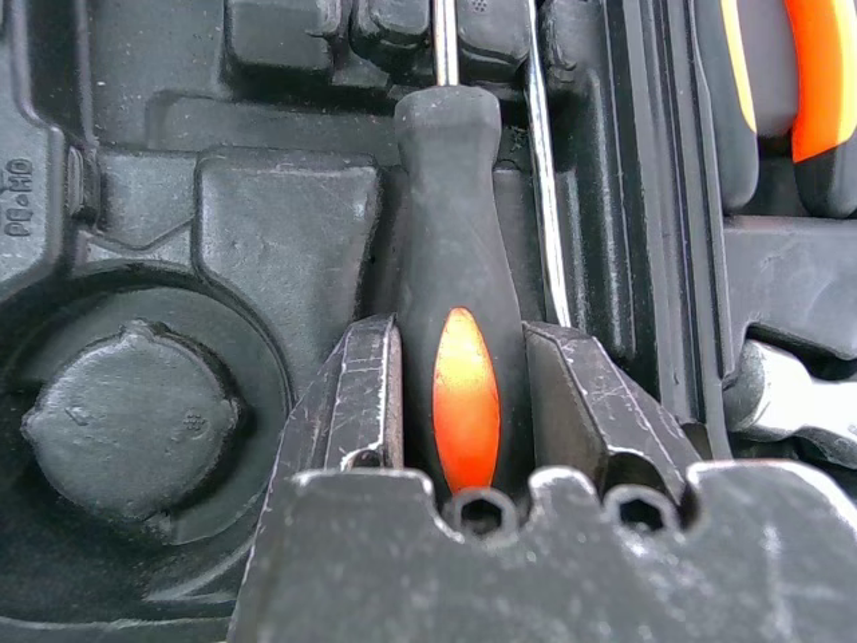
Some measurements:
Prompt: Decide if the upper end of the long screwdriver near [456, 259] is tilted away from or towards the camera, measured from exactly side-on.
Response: Away.

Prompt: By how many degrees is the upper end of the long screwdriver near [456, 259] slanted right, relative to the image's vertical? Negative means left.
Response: -4

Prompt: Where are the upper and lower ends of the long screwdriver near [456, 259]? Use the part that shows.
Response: [437, 0] and [473, 494]

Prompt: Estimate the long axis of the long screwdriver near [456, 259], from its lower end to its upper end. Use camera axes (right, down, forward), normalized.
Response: x=-0.06, y=-0.98, z=0.17

